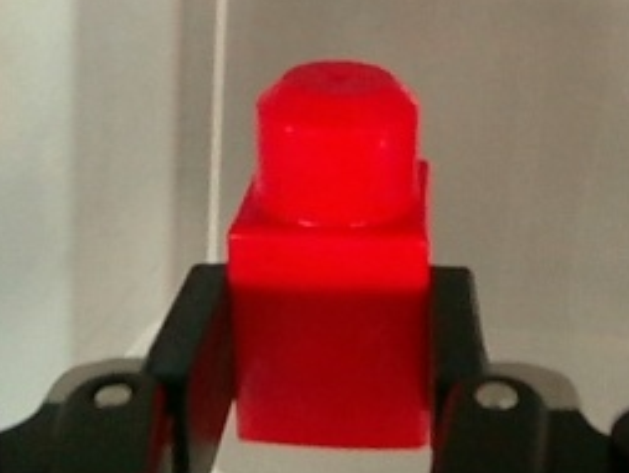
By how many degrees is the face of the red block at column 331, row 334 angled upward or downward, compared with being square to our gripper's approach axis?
down by 2 degrees

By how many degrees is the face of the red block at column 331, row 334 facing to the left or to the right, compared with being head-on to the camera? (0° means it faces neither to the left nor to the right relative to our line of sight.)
left by 7 degrees

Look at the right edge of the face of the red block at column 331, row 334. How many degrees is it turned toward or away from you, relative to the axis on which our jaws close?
toward by 3 degrees

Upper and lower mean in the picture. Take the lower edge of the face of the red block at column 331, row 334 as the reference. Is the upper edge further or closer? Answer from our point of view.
closer

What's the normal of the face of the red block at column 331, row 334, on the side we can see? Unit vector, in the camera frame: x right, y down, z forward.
[-0.13, 0.36, -0.92]

